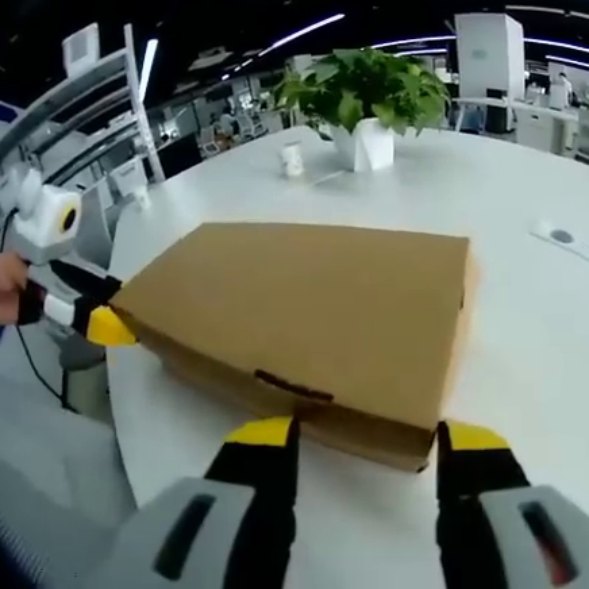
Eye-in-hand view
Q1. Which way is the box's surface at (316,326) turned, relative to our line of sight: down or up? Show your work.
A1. Normal (right, down, forward): x=-0.28, y=-0.74, z=-0.61
Result: up

